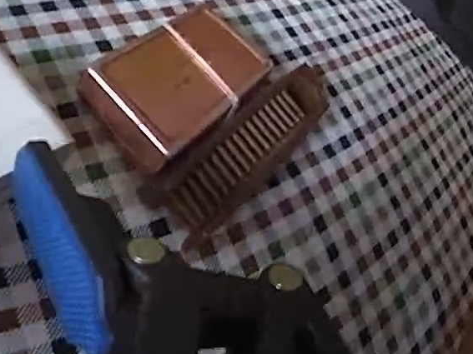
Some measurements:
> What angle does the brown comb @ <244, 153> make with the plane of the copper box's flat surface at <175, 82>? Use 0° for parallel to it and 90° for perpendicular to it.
1°
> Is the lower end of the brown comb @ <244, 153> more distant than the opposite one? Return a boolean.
False
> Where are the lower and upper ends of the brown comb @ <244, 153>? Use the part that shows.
<163, 228> and <318, 70>
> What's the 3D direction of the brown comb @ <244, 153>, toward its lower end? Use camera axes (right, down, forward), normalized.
(-0.52, 0.49, -0.70)
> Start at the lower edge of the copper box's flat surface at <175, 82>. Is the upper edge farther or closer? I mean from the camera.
Farther
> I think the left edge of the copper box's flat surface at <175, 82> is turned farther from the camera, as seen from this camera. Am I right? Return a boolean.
False
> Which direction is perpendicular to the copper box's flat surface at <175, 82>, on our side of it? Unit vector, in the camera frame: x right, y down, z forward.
(0.51, -0.49, -0.71)
